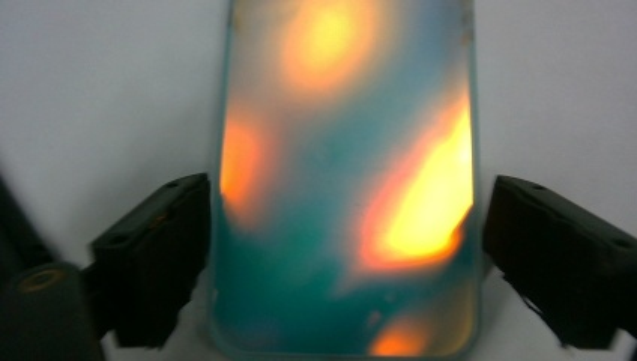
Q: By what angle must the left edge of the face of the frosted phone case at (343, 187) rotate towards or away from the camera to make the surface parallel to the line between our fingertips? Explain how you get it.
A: Normal (right, down, forward): [-0.01, -0.11, -0.99]
Line between the fingertips: [1.00, 0.00, 0.00]
Result: 0°
